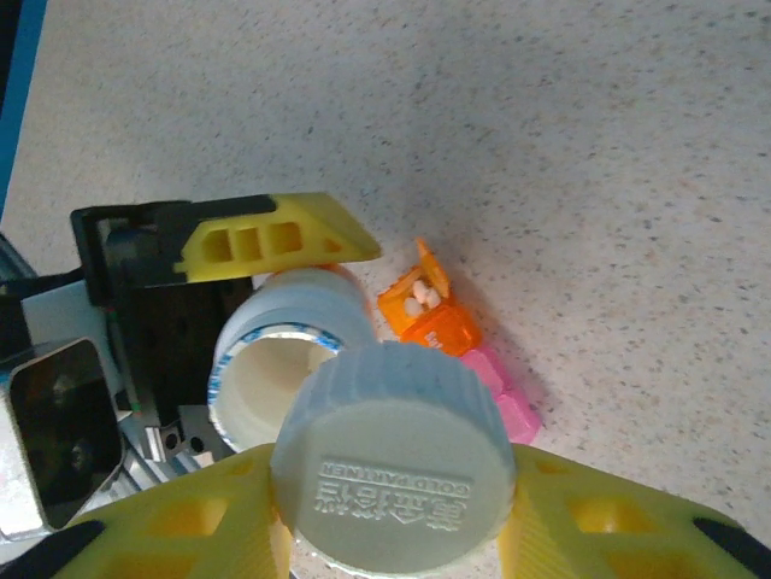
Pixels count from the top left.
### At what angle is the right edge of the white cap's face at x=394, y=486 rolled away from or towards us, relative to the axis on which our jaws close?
2° towards

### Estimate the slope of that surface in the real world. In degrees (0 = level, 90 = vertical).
30°

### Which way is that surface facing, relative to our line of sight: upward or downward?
down

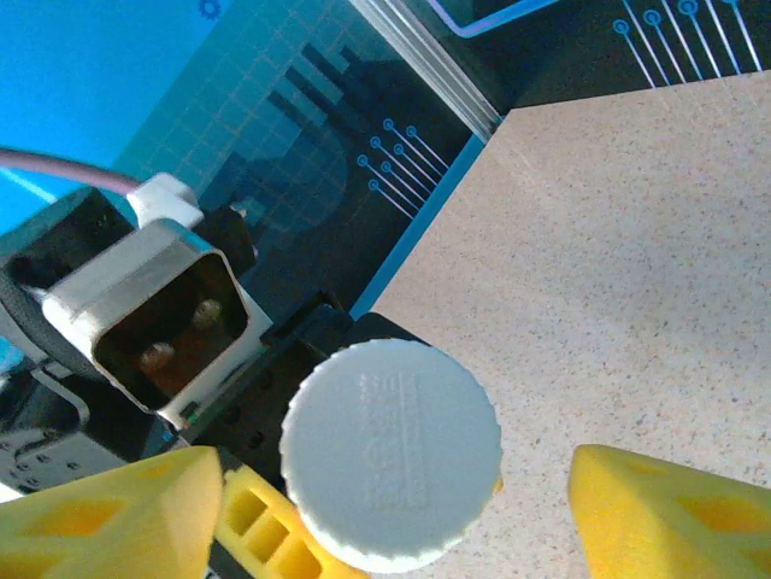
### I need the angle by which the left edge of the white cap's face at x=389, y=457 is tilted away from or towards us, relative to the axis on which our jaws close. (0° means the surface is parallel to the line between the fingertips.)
1° towards

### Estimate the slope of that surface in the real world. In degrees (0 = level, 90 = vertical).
49°

